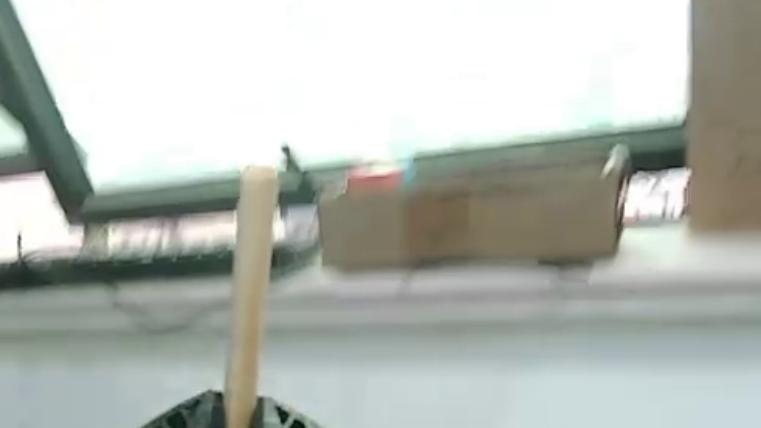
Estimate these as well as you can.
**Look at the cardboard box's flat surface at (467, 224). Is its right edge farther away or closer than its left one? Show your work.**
Normal (right, down, forward): [-0.29, 0.19, -0.94]
Result: closer

